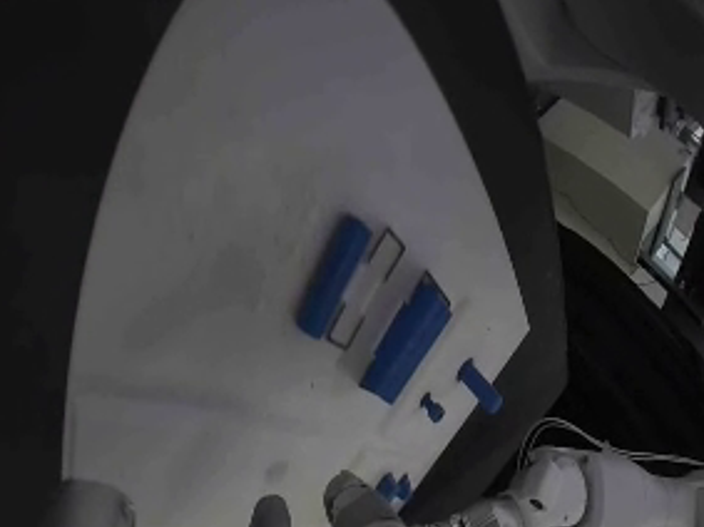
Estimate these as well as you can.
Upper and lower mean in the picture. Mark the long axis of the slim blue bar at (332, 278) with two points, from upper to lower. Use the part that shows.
(358, 221) and (308, 334)

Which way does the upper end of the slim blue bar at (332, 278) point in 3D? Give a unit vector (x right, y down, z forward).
(0.49, -0.87, -0.02)

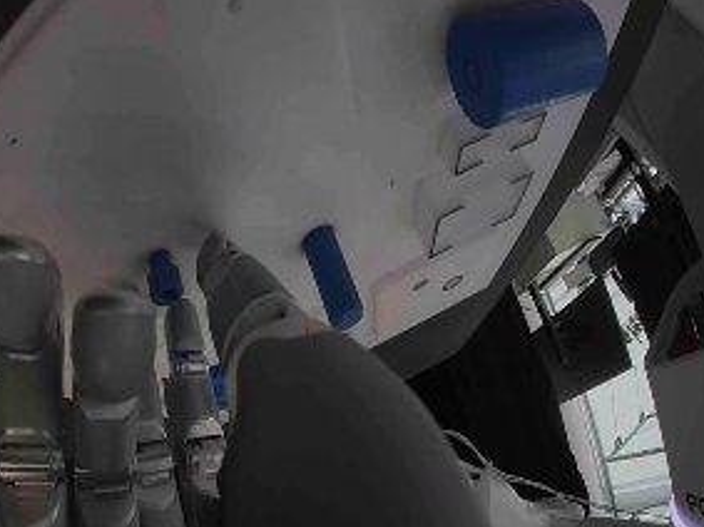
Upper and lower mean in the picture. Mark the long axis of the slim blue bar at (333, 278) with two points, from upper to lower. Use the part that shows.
(314, 230) and (351, 326)

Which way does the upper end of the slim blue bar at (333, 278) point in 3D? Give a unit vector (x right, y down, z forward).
(-0.41, -0.83, 0.38)

